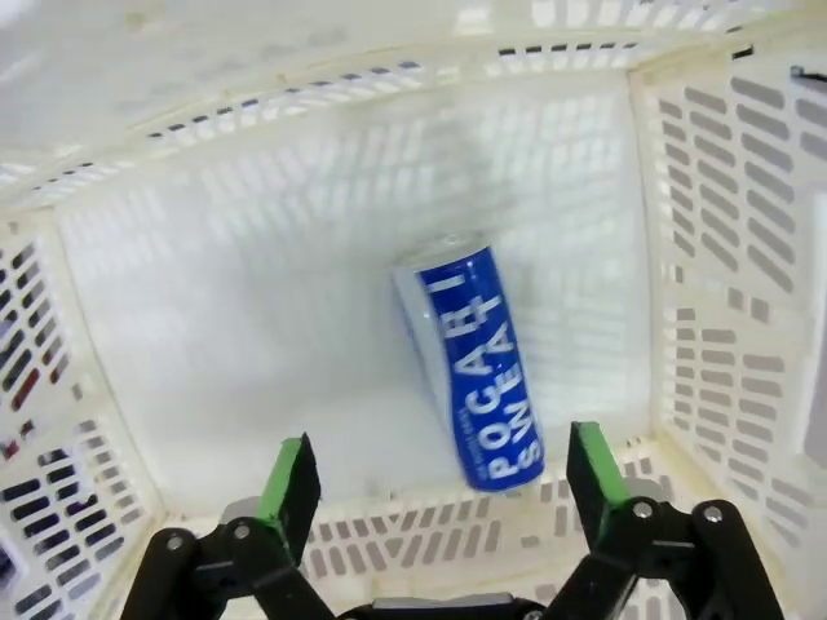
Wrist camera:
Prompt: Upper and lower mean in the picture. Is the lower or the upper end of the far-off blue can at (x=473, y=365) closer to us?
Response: The upper end

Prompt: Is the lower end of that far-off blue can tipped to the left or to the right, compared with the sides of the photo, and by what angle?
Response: To the right by 17 degrees

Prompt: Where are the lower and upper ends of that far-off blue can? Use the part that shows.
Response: (x=510, y=488) and (x=434, y=242)

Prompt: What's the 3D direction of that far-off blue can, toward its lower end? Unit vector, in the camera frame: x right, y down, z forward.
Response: [0.31, 0.92, 0.23]

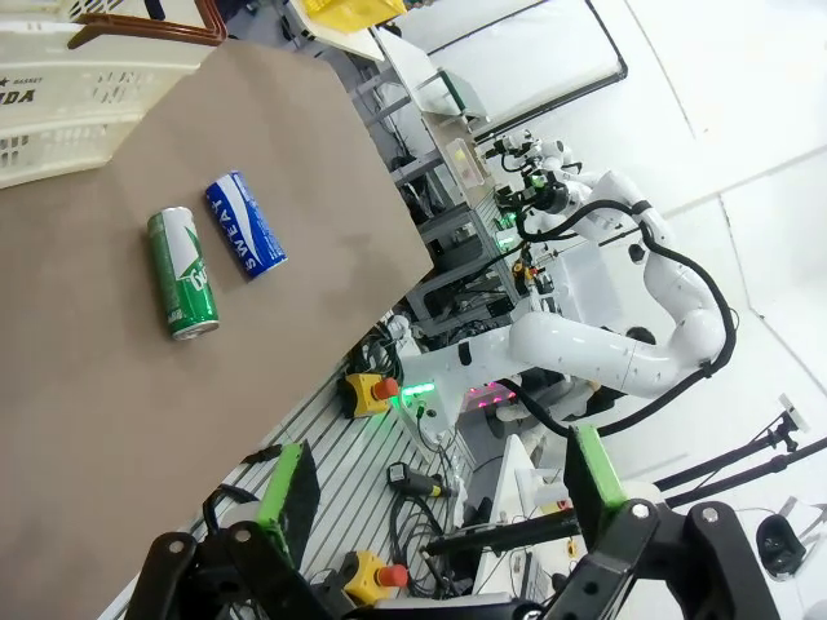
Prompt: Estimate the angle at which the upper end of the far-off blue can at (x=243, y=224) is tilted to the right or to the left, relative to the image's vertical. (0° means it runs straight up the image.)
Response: To the left by 28 degrees

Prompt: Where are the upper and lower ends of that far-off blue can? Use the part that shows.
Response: (x=219, y=178) and (x=268, y=270)

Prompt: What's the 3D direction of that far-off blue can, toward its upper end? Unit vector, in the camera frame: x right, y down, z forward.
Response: [-0.46, -0.86, -0.21]

